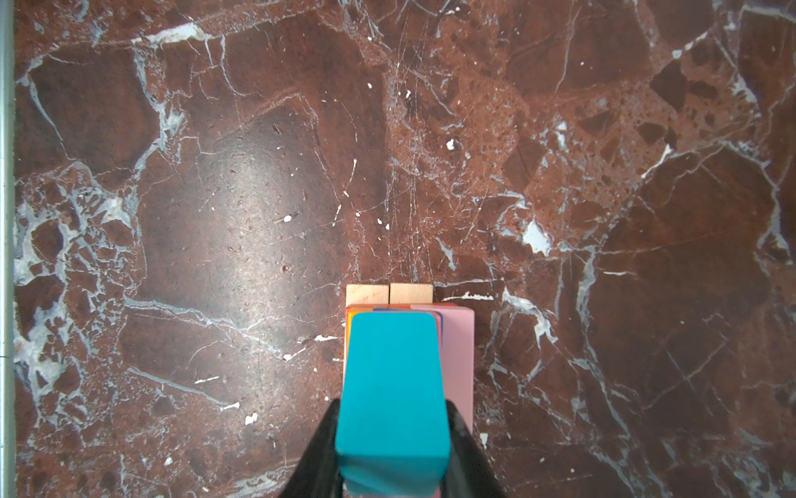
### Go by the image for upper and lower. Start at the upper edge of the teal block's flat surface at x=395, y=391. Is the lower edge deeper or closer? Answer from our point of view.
Closer.

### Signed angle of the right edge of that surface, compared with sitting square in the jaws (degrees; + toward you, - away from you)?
0

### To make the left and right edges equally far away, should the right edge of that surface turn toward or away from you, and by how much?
Turn it 1 deg toward me.

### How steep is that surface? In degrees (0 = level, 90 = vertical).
48 deg.

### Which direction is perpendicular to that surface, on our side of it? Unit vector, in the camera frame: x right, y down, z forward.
[0.02, -0.79, -0.61]

